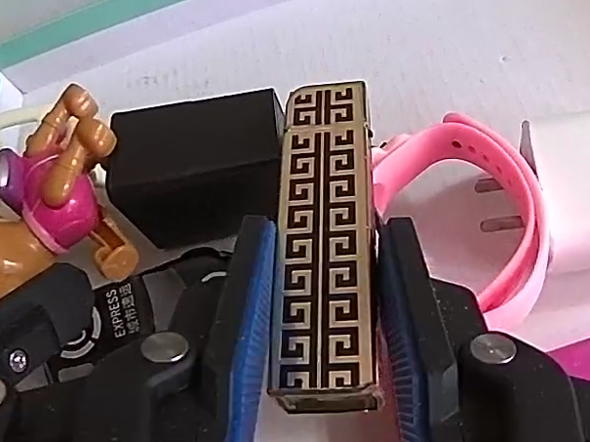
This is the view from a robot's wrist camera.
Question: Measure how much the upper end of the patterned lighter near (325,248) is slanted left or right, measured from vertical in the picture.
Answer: 0°

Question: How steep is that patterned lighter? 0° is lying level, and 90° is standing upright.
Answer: 12°

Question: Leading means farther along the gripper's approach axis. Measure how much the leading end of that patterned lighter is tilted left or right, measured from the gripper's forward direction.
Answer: right by 1°

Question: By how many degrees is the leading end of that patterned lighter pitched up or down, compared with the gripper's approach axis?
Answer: up by 26°

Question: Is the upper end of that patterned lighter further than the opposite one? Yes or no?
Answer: yes

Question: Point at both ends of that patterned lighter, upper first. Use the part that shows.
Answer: (326,81) and (323,413)

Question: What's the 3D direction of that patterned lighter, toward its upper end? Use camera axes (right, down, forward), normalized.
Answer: [0.04, -0.82, 0.58]

